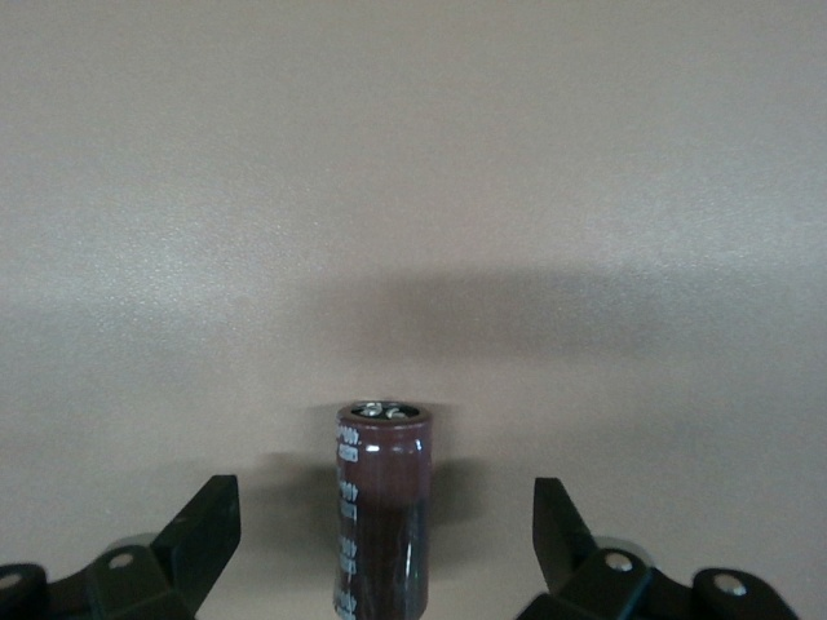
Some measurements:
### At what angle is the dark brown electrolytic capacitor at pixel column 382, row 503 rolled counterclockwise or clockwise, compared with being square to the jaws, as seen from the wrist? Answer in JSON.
{"direction": "CW", "degrees": 3}

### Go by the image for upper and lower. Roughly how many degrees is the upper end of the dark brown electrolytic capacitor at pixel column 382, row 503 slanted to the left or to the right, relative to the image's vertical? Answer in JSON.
{"direction": "right", "degrees": 1}

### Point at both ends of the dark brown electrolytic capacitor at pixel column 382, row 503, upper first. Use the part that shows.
column 385, row 401 and column 379, row 619

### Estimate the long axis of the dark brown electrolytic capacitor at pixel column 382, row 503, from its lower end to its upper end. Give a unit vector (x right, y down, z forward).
(0.03, -1.00, -0.03)

